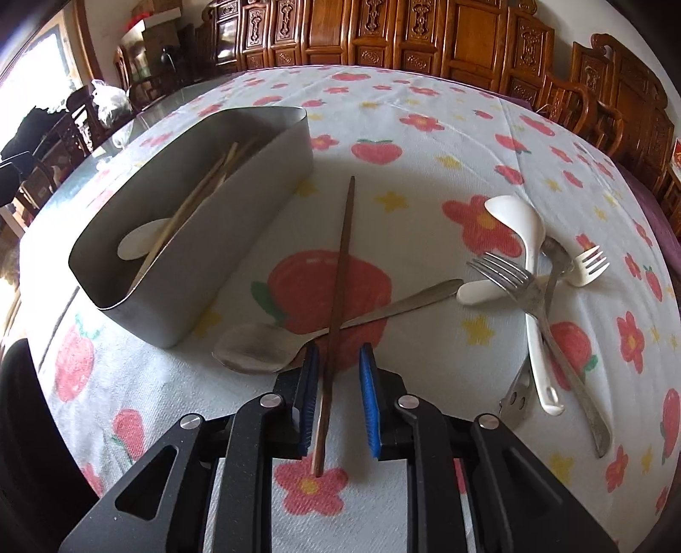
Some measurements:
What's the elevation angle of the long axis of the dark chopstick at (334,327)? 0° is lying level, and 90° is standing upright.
1 degree
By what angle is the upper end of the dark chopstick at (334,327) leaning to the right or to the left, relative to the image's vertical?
7 degrees to the right
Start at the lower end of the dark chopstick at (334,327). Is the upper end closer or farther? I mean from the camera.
farther
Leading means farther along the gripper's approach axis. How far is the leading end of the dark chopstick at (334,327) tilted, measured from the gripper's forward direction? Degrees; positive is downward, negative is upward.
-44
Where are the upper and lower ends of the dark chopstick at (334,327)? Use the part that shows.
(353,176) and (316,477)
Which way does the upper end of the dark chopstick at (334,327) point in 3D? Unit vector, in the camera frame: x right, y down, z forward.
[0.10, -0.83, 0.55]
